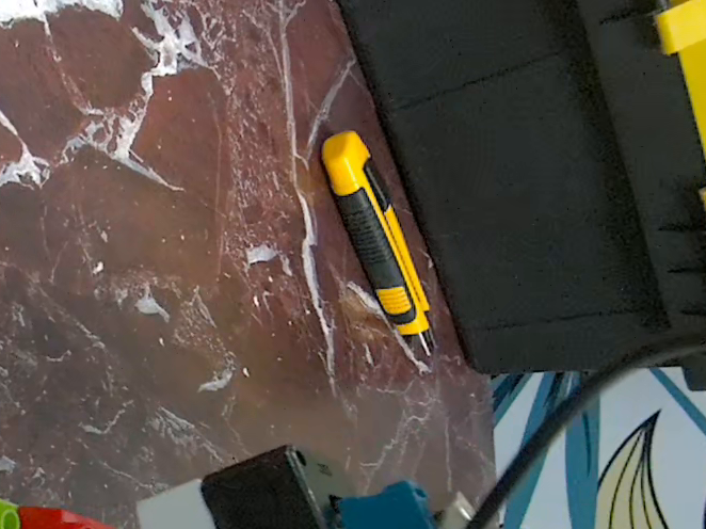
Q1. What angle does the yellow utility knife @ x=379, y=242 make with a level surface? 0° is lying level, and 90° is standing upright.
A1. 1 degree

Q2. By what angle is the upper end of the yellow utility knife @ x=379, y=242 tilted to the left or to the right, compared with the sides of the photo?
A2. 22 degrees left

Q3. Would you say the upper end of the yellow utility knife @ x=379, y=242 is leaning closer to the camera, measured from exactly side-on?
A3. Yes

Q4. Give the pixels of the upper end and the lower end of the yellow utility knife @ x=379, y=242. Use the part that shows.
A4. x=334, y=136 and x=425, y=353

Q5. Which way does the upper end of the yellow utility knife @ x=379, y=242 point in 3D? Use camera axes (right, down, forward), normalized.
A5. [-0.31, -0.80, -0.51]

